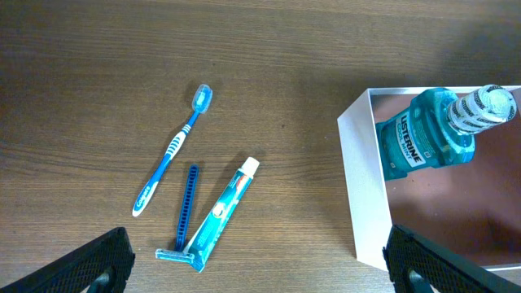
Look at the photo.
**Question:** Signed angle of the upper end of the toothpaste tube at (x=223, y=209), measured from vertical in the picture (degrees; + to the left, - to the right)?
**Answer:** -32

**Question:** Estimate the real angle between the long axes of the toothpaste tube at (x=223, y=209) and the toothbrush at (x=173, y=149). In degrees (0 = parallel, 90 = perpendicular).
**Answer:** 6°

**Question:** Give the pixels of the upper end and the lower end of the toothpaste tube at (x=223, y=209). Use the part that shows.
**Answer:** (x=254, y=158) and (x=188, y=265)

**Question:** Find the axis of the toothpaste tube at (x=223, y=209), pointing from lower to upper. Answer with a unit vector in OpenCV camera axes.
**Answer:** x=0.52, y=-0.83, z=0.19

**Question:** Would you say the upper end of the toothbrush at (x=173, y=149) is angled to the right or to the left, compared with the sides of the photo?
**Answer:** To the right

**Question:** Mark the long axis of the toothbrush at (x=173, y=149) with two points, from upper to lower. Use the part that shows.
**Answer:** (x=211, y=87) and (x=133, y=215)

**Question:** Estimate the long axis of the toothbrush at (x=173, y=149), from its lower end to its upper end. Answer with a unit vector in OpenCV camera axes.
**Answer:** x=0.44, y=-0.86, z=0.27

